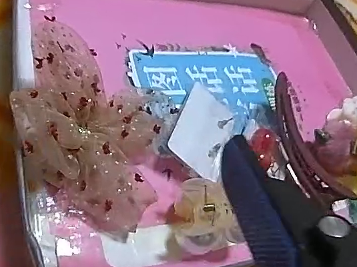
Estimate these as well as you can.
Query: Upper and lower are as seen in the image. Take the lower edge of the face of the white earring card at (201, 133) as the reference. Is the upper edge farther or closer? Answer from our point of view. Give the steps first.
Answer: Normal (right, down, forward): (0.58, -0.43, -0.69)
Result: farther
